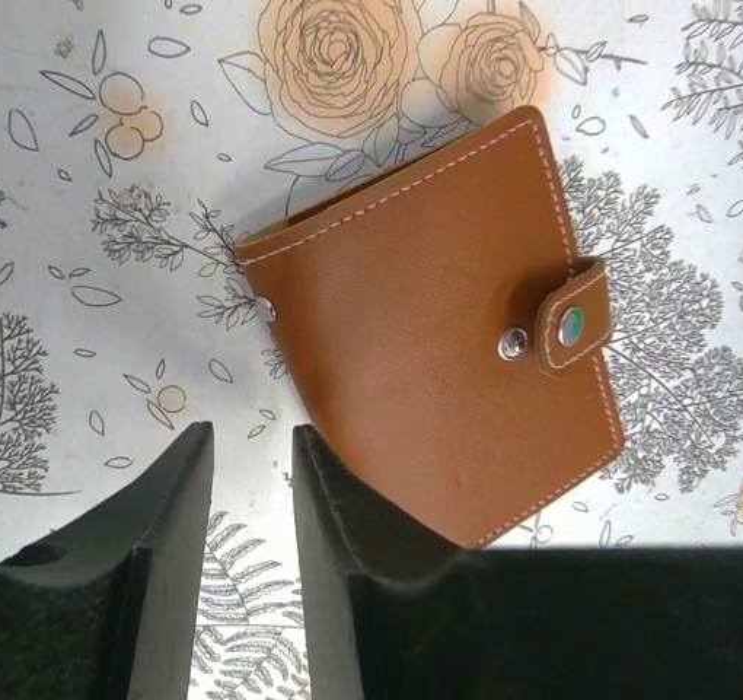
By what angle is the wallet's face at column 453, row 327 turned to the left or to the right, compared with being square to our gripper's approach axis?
17 deg to the right.
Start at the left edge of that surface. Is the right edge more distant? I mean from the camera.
Yes.
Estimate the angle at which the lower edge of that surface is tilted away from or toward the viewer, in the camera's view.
16 deg away from the viewer.
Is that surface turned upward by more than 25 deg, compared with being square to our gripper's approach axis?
Yes.
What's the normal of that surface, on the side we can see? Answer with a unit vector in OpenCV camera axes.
(0.40, 0.27, -0.87)
